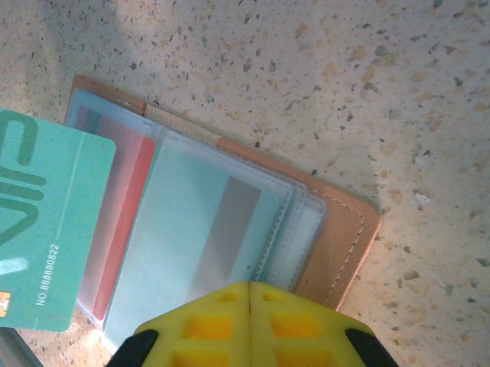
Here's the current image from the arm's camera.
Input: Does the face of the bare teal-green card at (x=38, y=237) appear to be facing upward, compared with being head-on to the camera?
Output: No.
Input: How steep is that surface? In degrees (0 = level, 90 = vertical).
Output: 49 degrees.
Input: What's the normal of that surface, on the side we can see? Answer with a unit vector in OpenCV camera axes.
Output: x=0.26, y=0.21, z=-0.94
